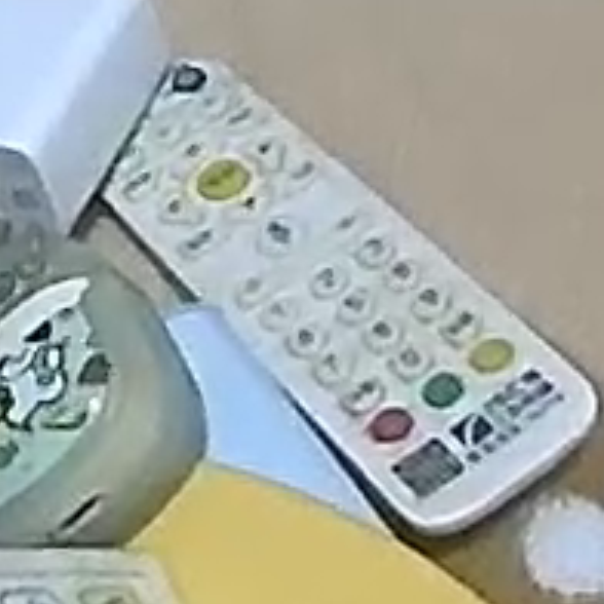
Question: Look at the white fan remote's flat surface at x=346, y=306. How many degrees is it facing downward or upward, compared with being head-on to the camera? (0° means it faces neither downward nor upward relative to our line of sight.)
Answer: Upward by 42°.

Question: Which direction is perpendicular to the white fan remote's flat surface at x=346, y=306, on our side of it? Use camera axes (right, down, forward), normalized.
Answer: x=-0.20, y=-0.65, z=-0.73

